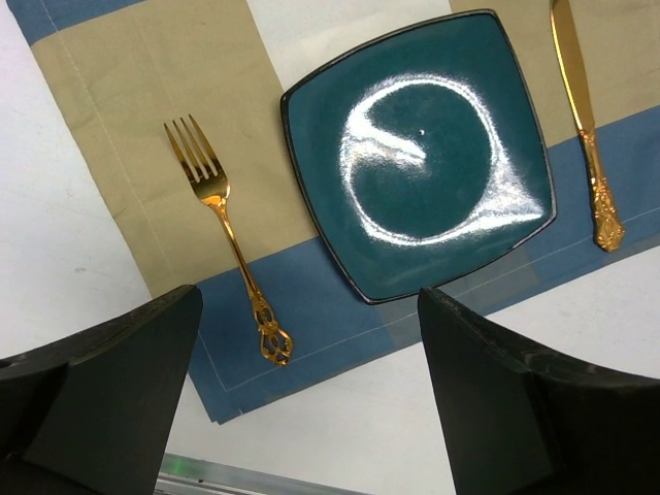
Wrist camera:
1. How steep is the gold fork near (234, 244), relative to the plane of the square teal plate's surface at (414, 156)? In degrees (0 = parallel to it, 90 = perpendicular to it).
0 degrees.
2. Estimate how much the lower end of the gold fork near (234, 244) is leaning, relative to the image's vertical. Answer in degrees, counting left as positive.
-22
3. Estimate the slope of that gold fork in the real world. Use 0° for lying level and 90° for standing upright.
0 degrees.
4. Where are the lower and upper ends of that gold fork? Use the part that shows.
(284, 365) and (183, 117)
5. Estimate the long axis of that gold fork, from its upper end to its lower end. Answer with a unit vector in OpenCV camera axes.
(0.33, 0.92, 0.20)
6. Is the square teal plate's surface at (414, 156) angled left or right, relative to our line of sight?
Right.
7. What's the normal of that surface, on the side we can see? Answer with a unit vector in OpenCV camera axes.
(0.13, 0.18, -0.98)
